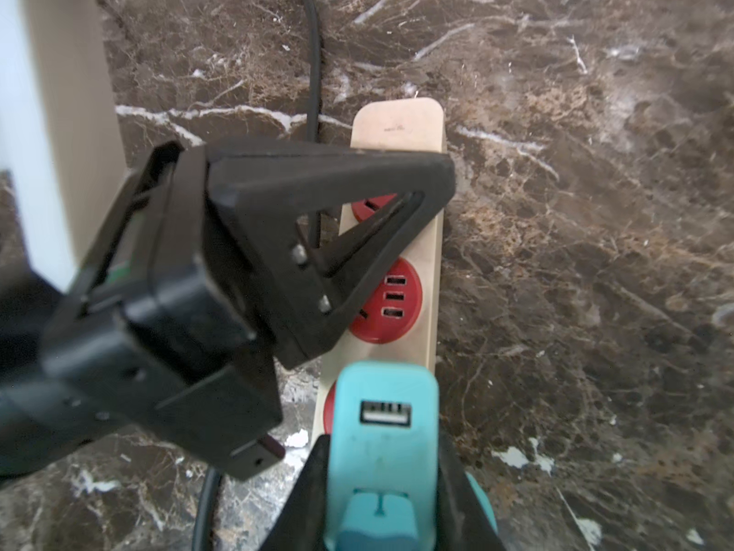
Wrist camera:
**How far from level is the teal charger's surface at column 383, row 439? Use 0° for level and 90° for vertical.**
12°

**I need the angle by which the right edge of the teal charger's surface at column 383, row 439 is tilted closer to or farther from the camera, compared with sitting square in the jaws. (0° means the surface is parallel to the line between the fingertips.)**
farther by 1°

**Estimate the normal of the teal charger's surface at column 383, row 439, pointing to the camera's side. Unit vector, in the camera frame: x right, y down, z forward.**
[-0.03, -0.30, -0.95]

